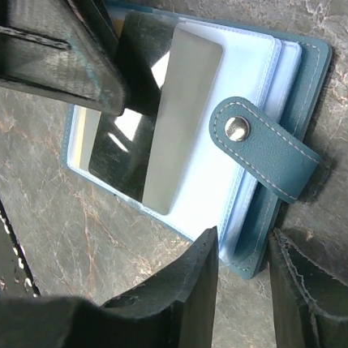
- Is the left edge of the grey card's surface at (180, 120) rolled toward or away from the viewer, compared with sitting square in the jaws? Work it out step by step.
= Normal (right, down, forward): x=-0.70, y=0.05, z=-0.72
Line between the fingertips: x=0.98, y=-0.01, z=-0.20
Result: Away
